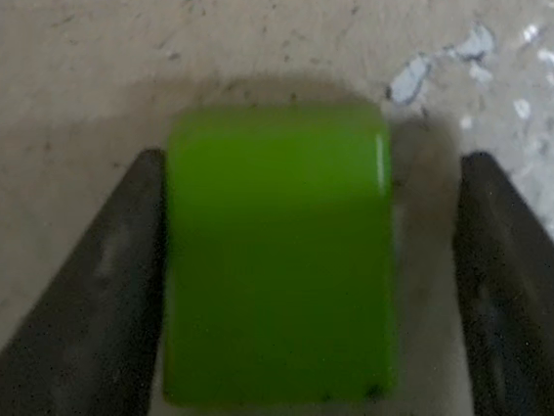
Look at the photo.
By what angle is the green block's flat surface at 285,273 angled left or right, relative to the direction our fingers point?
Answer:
Left by 2°.
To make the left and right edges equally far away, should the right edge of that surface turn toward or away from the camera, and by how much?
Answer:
Turn it away from the camera by 4°.
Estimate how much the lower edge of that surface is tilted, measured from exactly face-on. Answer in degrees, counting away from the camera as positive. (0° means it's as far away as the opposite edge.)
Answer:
21
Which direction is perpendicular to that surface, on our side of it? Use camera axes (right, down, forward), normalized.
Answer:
(-0.07, 0.29, -0.96)
